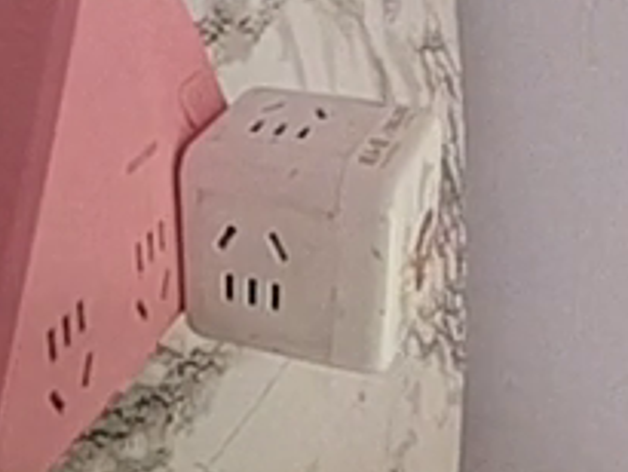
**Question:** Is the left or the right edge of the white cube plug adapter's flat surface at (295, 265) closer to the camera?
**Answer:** Right

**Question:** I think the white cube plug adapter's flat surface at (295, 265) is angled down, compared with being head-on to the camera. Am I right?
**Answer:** Yes

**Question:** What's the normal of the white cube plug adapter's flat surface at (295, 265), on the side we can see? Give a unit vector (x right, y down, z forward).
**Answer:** (-0.31, 0.43, -0.85)

